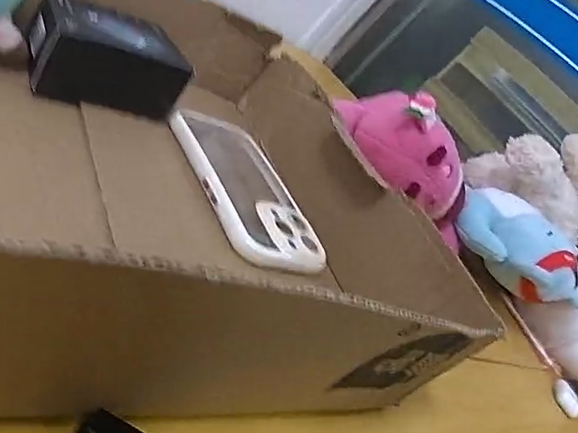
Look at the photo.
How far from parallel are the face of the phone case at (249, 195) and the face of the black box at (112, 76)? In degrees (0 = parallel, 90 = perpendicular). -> 87°.
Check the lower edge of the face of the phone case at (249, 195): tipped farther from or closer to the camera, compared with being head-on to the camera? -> Closer to the camera.
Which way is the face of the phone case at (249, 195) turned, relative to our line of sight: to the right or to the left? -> To the right.
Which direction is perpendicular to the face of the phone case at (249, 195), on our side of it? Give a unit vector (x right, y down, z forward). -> x=0.59, y=-0.71, z=-0.40
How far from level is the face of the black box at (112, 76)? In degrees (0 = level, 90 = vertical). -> 85°.
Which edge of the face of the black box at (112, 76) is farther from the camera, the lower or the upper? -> The lower edge.
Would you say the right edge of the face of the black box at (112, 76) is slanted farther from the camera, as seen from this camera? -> Yes.
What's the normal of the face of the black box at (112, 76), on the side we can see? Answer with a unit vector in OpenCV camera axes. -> x=0.42, y=0.64, z=-0.64
